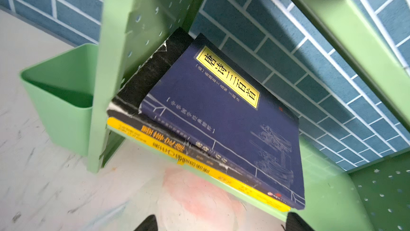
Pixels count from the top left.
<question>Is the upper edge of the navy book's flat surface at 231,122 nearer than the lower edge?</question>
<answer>no</answer>
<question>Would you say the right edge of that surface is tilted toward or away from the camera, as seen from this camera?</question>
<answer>away</answer>
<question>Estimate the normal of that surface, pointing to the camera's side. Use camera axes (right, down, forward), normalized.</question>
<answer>x=0.47, y=-0.50, z=-0.73</answer>
